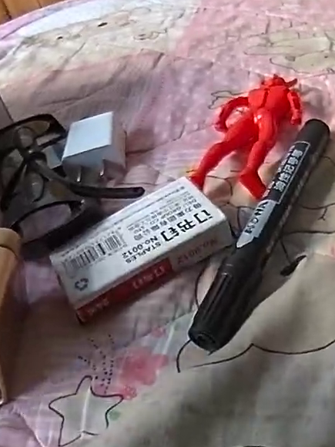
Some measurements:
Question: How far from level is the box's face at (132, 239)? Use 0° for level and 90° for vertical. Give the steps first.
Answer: Normal (right, down, forward): (-0.27, -0.70, -0.66)
Up: (-0.24, -0.74, -0.62)
Result: 4°.

